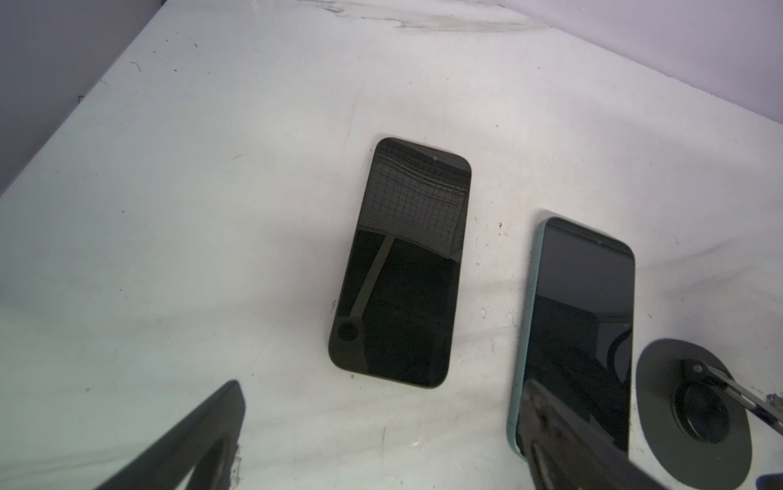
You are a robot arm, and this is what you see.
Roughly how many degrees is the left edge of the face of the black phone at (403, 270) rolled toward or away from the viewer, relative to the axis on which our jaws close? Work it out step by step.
Normal (right, down, forward): [0.18, -0.27, -0.95]
Line between the fingertips: [1.00, 0.00, 0.04]
Result: toward by 8 degrees
